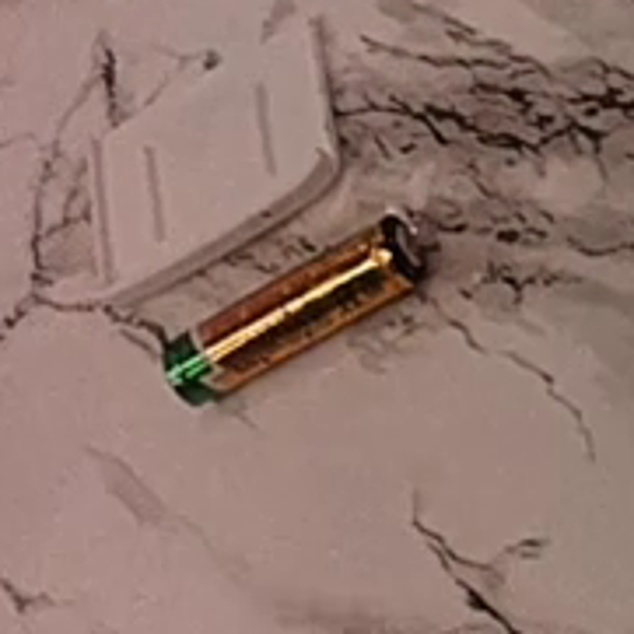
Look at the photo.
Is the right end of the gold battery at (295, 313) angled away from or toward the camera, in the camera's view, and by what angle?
25° toward the camera

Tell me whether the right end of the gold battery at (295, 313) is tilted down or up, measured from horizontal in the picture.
Up

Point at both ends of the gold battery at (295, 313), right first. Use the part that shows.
(419, 242) and (171, 387)

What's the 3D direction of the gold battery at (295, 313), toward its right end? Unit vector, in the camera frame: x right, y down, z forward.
[0.80, -0.44, -0.40]

